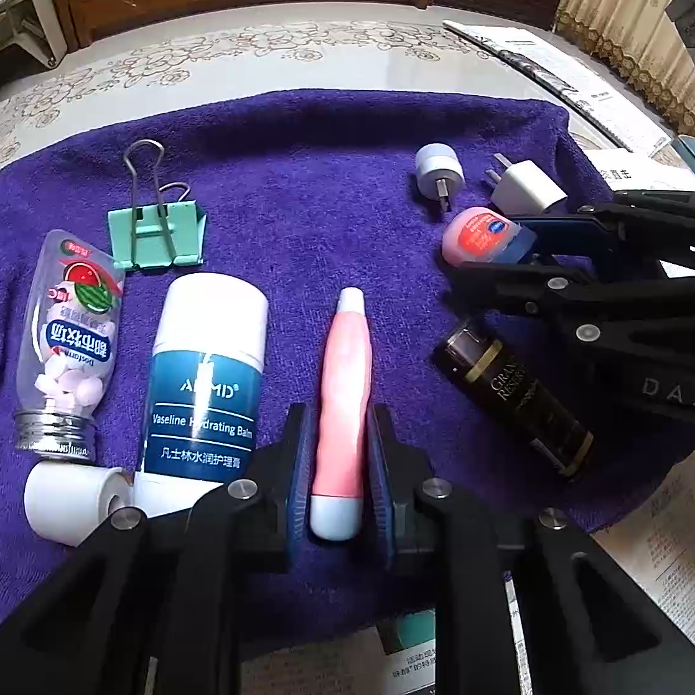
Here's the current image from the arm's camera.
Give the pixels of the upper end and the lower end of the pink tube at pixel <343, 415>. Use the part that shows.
<351, 287> and <333, 542>
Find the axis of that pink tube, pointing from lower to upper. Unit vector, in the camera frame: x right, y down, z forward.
x=0.06, y=-0.92, z=0.40
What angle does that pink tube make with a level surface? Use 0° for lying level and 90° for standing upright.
1°
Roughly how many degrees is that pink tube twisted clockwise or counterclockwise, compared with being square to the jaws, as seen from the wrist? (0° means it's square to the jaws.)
6° clockwise
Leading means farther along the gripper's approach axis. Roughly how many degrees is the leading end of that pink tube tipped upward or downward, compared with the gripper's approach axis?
47° upward
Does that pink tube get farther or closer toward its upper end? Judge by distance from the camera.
farther
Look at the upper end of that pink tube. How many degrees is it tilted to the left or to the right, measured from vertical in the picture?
4° to the right
